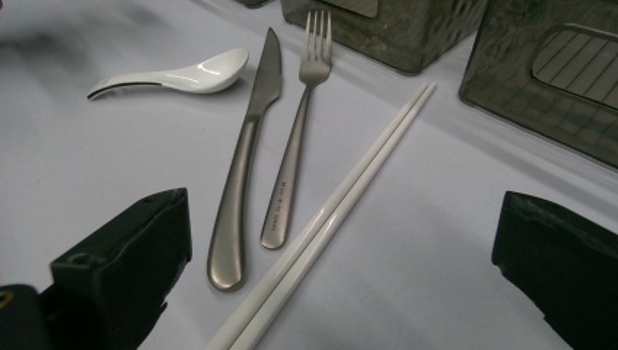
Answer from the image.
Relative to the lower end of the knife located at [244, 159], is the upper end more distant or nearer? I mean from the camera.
more distant
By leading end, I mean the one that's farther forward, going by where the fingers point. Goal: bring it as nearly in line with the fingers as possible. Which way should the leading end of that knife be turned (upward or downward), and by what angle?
turn it 34° downward
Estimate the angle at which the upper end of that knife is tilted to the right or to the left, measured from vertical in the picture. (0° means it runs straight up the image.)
15° to the right
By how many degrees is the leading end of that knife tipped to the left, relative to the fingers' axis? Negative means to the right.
-5
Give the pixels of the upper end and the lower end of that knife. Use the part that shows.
[279, 31] and [210, 289]
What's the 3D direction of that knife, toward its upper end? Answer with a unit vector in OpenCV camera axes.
(0.07, -0.78, 0.62)
